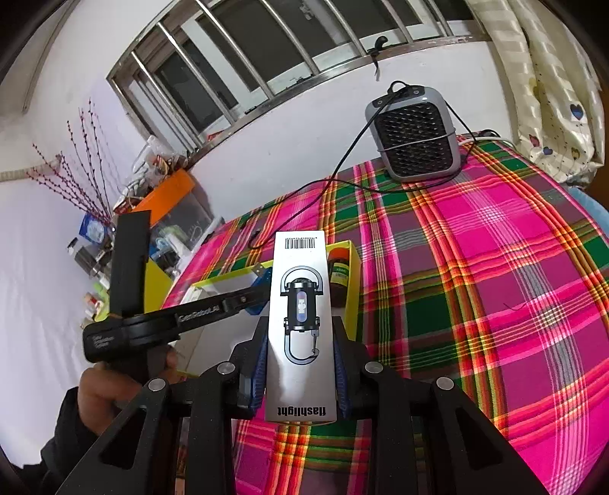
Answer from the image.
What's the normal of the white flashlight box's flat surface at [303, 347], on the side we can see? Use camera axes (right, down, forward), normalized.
[-0.02, -0.63, -0.77]
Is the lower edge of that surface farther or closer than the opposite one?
closer
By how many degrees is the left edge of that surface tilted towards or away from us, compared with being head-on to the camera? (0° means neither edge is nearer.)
1° away from us
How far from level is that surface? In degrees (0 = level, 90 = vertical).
31°
